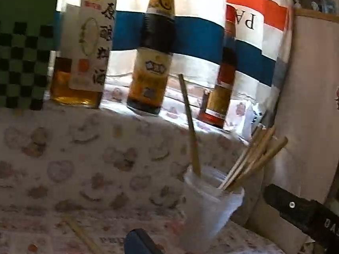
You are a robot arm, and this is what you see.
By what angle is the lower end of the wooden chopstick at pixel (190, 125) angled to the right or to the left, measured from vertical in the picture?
right by 9°
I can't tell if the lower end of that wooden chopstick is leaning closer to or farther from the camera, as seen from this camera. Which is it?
farther
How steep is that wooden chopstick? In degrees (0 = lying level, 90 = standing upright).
63°
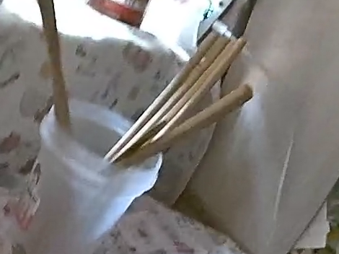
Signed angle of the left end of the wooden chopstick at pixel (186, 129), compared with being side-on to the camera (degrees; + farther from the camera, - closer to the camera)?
48
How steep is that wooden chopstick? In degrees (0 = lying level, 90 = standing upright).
50°
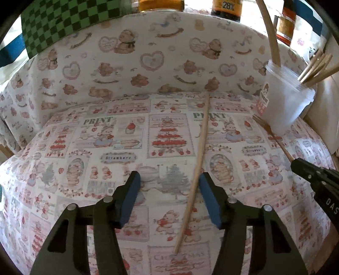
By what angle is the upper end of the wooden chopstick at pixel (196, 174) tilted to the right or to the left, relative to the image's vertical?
right by 12°
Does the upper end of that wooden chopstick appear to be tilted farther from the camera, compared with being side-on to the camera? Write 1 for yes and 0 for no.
1
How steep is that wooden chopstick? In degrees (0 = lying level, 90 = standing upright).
0°
